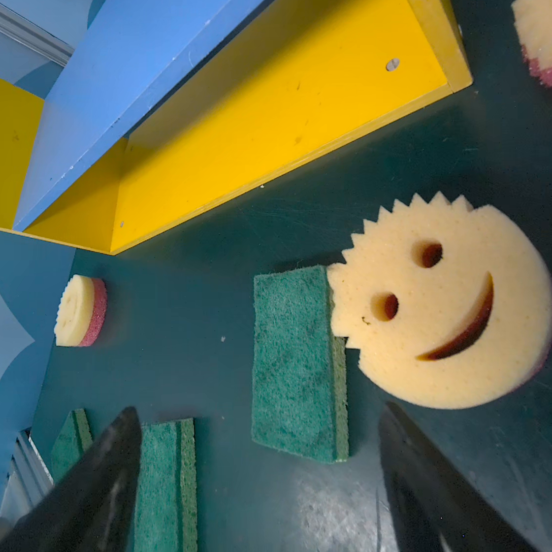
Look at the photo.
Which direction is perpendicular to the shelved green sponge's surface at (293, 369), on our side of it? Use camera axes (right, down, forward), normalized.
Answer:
x=-0.65, y=-0.17, z=-0.74
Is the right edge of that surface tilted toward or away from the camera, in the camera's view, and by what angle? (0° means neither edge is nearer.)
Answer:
Toward the camera by 38°.
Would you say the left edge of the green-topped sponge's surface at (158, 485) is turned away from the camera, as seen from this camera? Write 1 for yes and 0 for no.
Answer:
1
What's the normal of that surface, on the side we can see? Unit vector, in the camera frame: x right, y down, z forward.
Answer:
x=-0.64, y=-0.16, z=-0.75
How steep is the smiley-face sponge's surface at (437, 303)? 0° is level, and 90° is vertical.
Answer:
0°.
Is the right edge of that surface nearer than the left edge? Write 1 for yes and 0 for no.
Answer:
1
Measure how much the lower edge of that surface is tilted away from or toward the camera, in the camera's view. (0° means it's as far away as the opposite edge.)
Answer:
Toward the camera by 6°.
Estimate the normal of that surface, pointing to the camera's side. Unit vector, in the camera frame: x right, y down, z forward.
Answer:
x=-0.64, y=-0.17, z=-0.75
